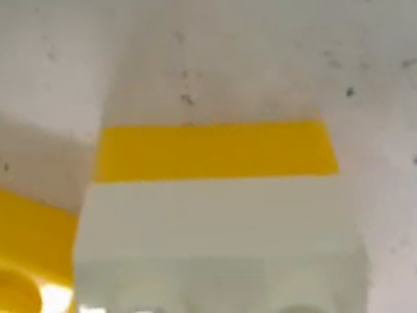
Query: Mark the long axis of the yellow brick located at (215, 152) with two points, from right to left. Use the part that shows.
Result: (336, 147) and (94, 157)
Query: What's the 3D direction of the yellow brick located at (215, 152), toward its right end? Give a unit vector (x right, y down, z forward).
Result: x=1.00, y=-0.04, z=0.08
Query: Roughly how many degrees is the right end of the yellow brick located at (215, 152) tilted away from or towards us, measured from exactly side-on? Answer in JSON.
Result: {"direction": "away", "degrees": 5}
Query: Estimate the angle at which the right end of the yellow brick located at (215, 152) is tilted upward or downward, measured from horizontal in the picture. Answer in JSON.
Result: {"direction": "up", "degrees": 2}
